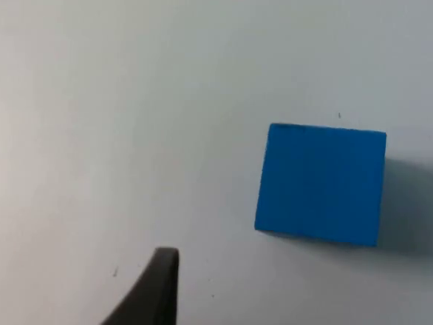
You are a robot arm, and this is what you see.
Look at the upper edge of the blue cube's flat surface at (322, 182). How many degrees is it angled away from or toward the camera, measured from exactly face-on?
away from the camera by 10°

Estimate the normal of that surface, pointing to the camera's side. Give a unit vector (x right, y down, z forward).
[-0.21, -0.22, -0.95]

